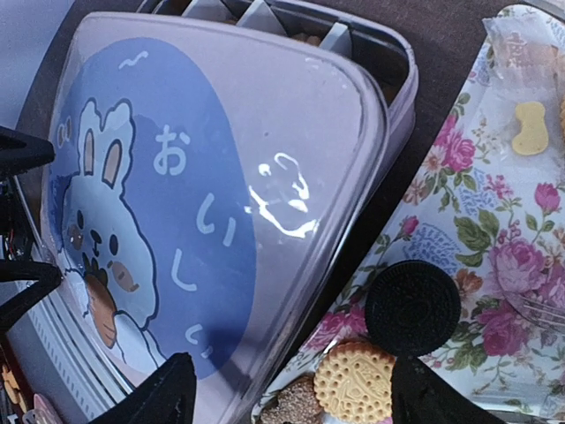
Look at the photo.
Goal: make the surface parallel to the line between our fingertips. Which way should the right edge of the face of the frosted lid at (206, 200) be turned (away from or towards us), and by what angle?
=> Turn it away from us by 20°.
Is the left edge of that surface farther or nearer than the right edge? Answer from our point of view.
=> Farther.
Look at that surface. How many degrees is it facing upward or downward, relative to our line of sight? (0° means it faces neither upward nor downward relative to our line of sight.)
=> Down by 2°.
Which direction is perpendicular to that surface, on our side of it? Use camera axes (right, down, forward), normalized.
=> (-0.37, 0.07, -0.93)
